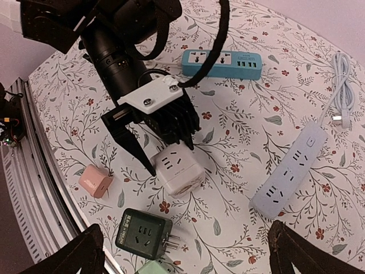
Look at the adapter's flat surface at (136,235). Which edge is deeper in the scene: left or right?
left
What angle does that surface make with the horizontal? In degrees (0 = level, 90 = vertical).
1 deg
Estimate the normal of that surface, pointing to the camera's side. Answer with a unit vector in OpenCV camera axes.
x=-0.12, y=-0.42, z=-0.90
